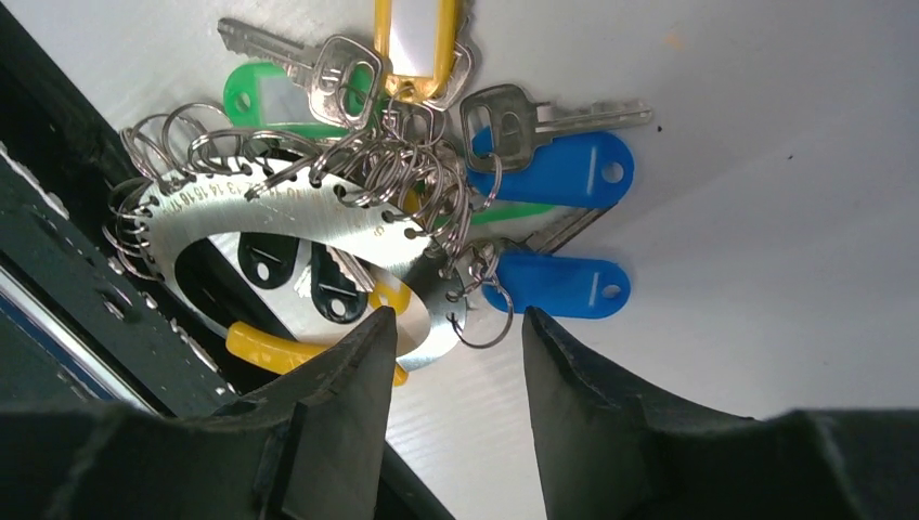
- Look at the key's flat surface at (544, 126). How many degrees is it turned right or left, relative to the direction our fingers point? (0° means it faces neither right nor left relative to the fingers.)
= 8° left.
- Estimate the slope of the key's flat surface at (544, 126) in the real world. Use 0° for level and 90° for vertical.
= 18°.
